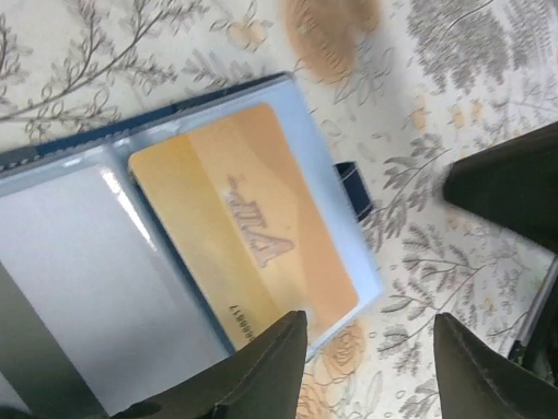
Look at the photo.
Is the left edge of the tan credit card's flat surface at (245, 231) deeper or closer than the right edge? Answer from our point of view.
closer

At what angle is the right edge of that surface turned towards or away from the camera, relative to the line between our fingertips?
away by 47 degrees

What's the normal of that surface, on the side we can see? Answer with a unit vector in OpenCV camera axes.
x=0.58, y=-0.10, z=-0.81

